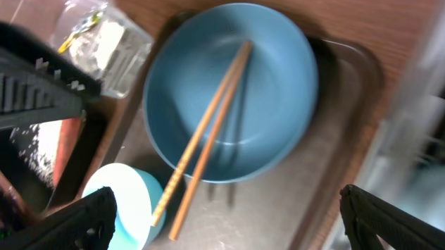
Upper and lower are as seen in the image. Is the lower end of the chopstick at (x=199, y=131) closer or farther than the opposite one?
closer
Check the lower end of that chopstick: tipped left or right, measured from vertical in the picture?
left
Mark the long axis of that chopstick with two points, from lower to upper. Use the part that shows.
(x=151, y=225) and (x=245, y=44)
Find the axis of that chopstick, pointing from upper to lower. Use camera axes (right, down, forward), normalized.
(-0.43, 0.87, -0.25)
